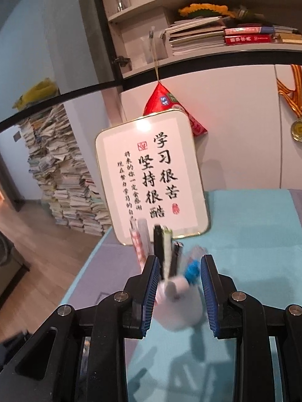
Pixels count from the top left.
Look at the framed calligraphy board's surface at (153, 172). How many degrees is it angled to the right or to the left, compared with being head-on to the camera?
13 degrees to the left
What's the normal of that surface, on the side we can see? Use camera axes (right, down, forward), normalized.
x=-0.23, y=0.15, z=-0.96
